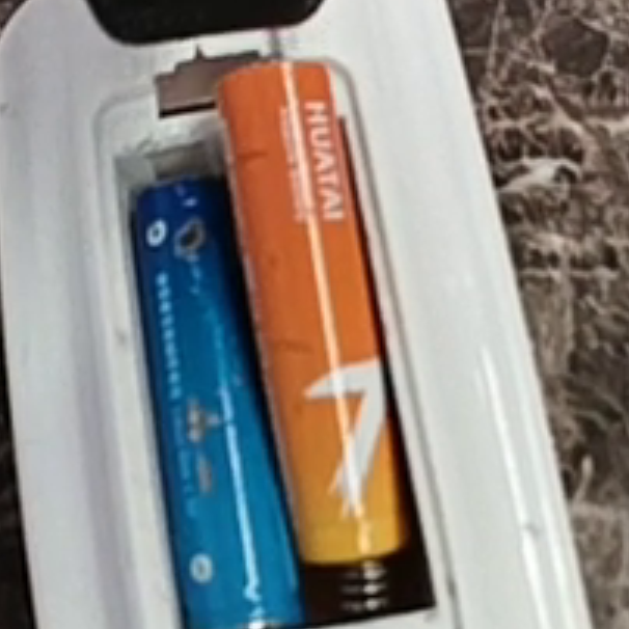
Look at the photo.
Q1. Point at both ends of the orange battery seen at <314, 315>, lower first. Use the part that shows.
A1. <353, 569> and <277, 61>

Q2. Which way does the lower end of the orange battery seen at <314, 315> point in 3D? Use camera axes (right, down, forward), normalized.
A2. [0.15, 0.98, -0.13]

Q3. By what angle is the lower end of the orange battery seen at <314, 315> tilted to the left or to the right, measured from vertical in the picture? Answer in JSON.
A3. {"direction": "right", "degrees": 9}

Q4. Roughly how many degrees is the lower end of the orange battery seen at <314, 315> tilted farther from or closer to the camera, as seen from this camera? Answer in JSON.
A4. {"direction": "closer", "degrees": 8}

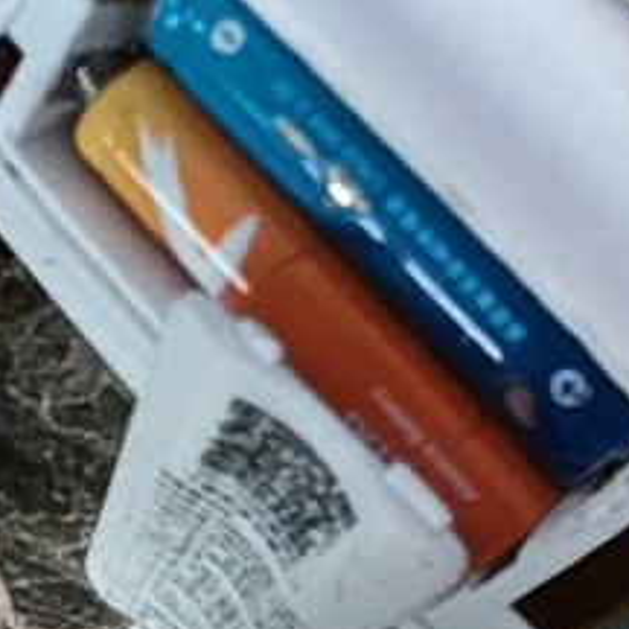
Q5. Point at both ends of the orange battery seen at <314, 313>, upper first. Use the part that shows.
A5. <98, 93> and <531, 531>

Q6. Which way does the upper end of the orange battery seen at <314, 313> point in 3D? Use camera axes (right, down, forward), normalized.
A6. [-0.69, -0.70, 0.21]

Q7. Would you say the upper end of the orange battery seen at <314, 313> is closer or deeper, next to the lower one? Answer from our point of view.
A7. deeper

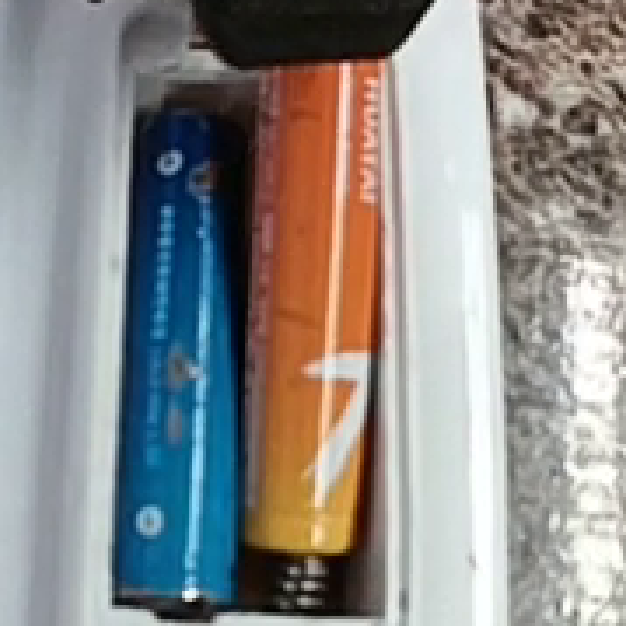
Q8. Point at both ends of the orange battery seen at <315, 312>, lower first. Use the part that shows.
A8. <300, 563> and <325, 61>

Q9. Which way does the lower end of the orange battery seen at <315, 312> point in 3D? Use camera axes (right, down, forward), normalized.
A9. [-0.05, 0.97, -0.22]

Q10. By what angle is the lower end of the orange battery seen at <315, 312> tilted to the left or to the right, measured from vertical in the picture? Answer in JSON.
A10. {"direction": "left", "degrees": 3}

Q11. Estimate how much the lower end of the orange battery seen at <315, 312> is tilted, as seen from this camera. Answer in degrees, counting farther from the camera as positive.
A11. -14

